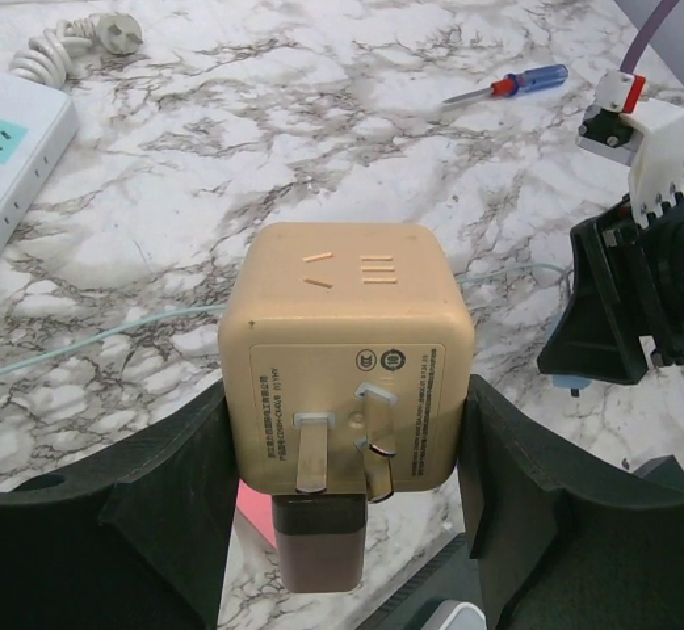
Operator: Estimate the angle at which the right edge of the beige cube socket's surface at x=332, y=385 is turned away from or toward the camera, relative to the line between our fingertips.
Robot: Away from the camera by 5°
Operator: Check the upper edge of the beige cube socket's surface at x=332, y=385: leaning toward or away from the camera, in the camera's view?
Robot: Toward the camera
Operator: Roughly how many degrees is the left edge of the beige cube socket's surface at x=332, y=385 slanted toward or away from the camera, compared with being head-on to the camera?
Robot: Toward the camera by 1°
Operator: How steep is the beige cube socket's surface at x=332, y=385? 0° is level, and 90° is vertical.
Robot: 54°
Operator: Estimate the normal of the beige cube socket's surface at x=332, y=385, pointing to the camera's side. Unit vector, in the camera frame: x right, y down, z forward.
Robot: x=0.02, y=0.47, z=-0.88
